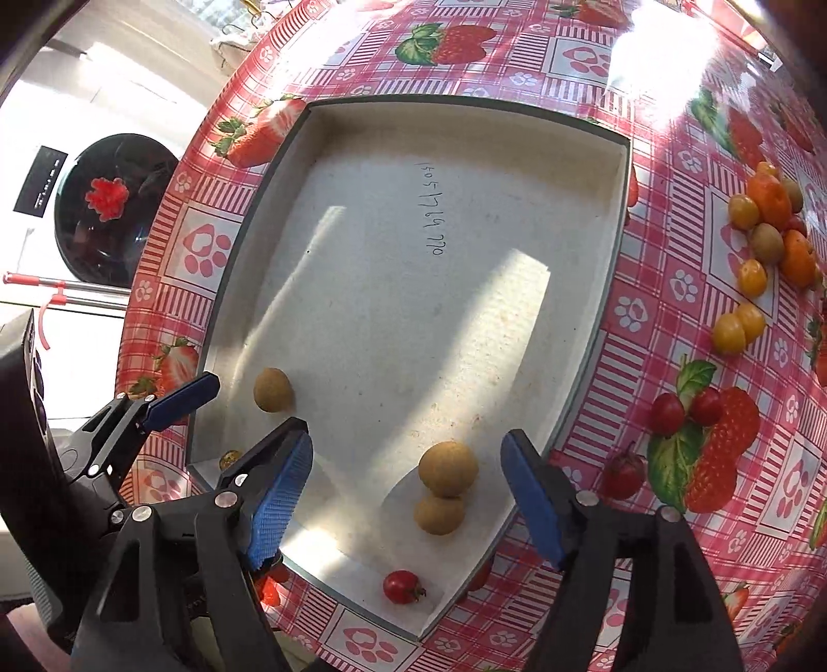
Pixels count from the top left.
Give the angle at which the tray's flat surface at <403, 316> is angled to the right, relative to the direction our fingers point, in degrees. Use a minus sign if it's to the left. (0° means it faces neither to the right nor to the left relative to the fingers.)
-21
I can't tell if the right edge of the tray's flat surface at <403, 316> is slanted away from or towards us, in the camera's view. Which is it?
towards
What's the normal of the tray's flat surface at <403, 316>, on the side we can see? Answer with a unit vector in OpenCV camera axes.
[-0.32, -0.08, -0.94]
